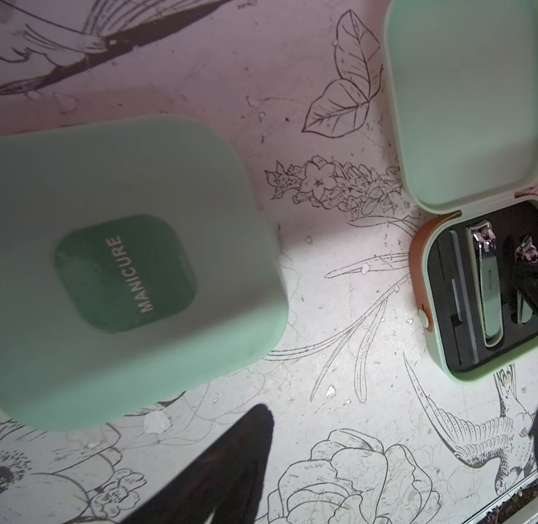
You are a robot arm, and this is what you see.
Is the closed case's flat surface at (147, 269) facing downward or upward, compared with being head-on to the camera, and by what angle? down by 11°
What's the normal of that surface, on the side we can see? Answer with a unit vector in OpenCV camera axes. [-0.05, 0.16, -0.99]
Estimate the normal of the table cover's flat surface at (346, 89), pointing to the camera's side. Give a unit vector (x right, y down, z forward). [-0.05, 0.16, -0.98]
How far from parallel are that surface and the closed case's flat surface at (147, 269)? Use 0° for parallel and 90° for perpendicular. 0°
